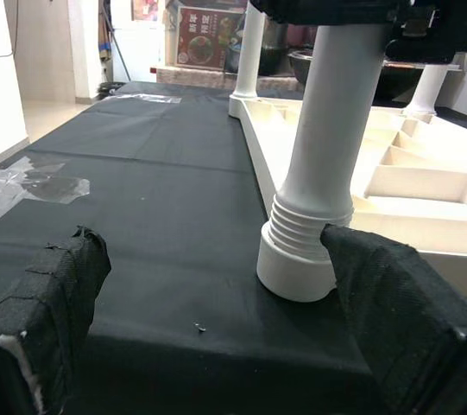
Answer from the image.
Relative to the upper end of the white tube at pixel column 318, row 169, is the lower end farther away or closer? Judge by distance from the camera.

Farther away.

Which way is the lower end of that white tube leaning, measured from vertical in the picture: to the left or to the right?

To the left.

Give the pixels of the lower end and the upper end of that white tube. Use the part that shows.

column 280, row 296 and column 362, row 23

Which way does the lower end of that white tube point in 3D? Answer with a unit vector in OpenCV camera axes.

(-0.19, 0.90, 0.38)

